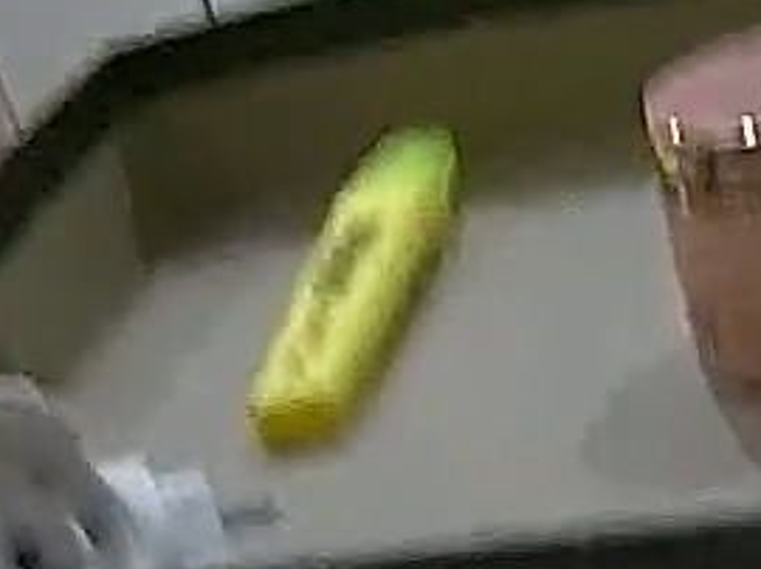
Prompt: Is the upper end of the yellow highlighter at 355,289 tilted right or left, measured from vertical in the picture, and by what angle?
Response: right by 26 deg

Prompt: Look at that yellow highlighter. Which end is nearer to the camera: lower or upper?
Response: lower

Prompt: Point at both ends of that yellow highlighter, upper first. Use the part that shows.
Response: 436,127 and 279,454

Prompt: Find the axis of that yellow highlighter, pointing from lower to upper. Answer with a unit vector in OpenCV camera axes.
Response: [0.27, -0.60, 0.75]

